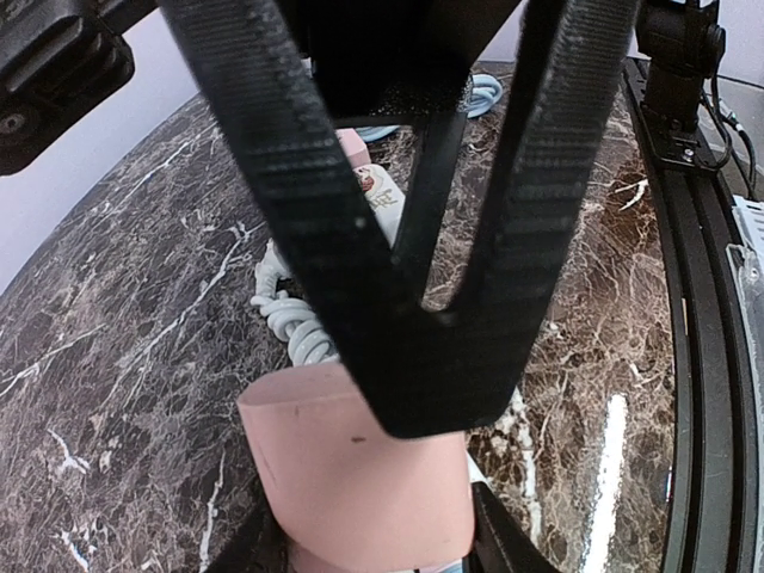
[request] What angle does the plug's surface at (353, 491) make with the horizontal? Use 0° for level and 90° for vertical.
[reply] 45 deg
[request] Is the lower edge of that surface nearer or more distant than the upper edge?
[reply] more distant
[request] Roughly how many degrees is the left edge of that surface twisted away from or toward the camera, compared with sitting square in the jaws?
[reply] 1 deg away
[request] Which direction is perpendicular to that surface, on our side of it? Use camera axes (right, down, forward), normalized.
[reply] [-0.01, 0.08, -1.00]
